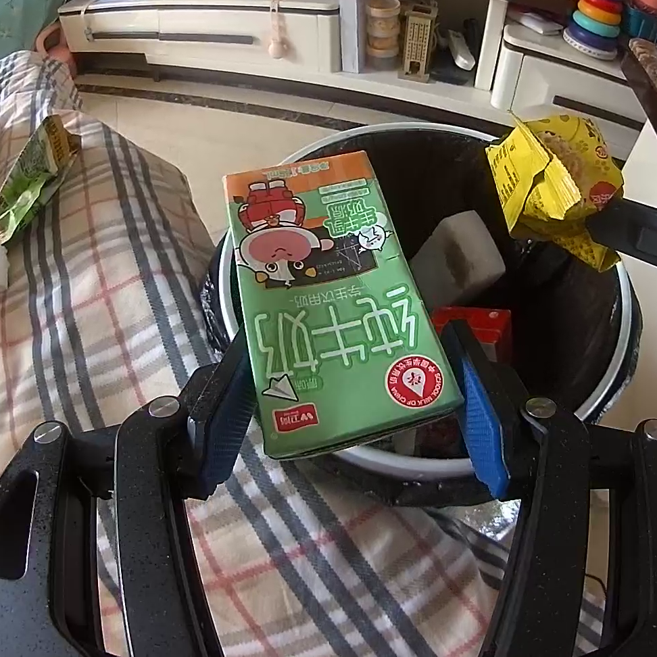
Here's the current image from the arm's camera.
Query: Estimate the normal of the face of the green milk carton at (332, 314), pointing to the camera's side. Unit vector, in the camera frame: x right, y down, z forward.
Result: [-0.01, -0.34, -0.94]
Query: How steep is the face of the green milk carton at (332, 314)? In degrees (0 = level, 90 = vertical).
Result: 5°
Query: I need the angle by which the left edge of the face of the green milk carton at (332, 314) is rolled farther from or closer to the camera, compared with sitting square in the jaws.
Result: 1° closer
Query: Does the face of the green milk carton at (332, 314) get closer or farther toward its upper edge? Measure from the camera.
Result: Farther
